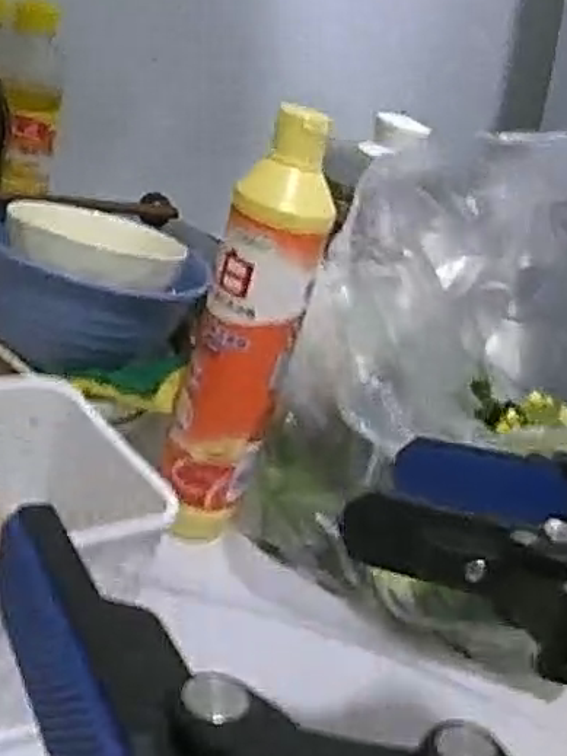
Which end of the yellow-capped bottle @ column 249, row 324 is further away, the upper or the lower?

the lower end

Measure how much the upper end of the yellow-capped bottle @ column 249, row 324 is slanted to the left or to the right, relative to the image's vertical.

16° to the right

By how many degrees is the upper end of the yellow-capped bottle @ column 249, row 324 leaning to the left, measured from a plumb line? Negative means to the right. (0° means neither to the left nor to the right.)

1

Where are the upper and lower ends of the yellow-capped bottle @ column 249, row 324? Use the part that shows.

column 301, row 106 and column 178, row 538

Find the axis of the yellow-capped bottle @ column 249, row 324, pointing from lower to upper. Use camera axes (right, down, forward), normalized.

[0.29, -0.88, -0.37]

